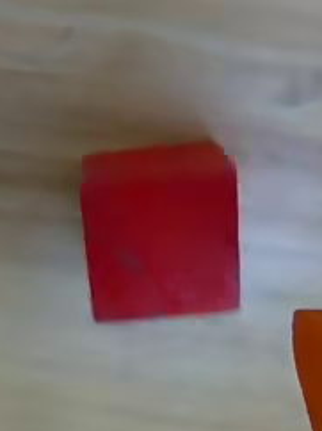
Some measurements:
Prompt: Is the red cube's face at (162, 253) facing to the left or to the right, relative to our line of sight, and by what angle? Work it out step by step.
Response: Normal (right, down, forward): (0.06, 0.28, -0.96)
Result: 4° right.

